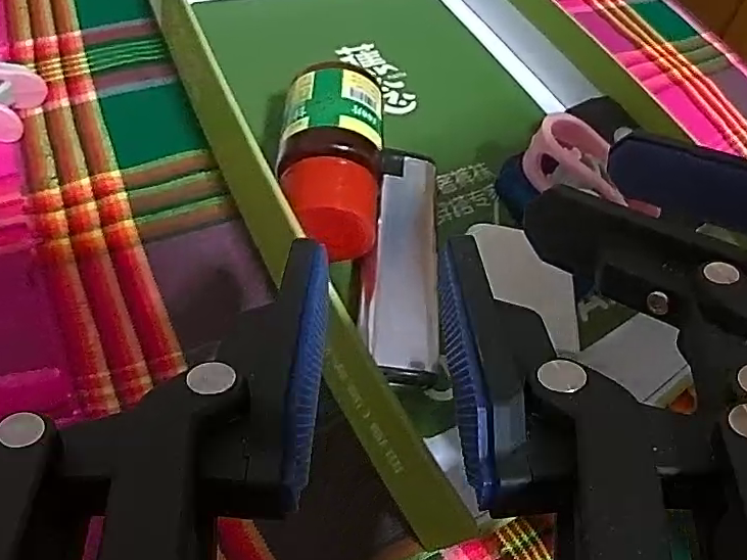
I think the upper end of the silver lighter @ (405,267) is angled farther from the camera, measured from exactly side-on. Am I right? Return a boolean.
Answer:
true
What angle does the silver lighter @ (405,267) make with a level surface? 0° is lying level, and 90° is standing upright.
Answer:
1°
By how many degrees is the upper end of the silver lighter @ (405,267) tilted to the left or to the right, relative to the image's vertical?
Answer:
3° right
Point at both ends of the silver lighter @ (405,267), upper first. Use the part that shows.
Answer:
(411,156) and (398,377)
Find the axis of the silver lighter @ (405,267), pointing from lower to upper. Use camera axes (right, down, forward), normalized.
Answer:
[0.08, -0.86, 0.51]
